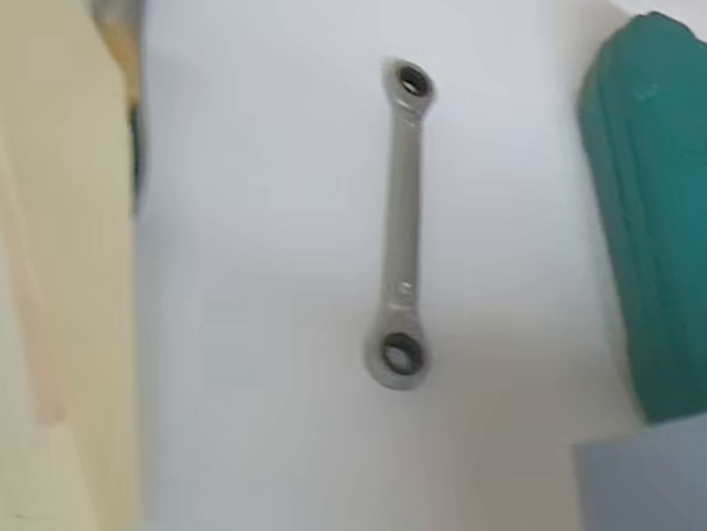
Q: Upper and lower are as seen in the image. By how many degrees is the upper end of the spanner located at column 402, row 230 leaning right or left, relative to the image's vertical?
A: 3 deg right
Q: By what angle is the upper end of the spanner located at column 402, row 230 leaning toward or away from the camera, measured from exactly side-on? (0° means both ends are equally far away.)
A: 36 deg away from the camera
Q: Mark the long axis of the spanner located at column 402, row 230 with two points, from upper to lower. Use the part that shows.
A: column 410, row 62 and column 394, row 388
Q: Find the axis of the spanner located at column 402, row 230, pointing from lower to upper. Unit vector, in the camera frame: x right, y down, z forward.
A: x=0.09, y=-0.83, z=0.55
